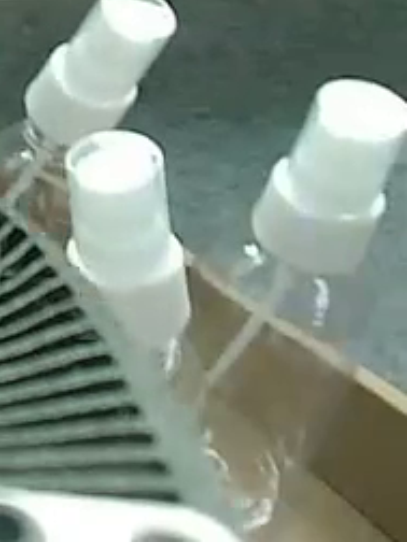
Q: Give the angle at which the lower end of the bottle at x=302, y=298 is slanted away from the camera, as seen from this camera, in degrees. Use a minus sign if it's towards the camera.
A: 44
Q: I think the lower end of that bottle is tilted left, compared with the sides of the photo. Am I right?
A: Yes
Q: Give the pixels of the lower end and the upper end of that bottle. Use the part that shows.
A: x=253, y=529 and x=347, y=78
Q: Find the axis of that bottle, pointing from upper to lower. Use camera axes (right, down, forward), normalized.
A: x=-0.13, y=0.73, z=0.67
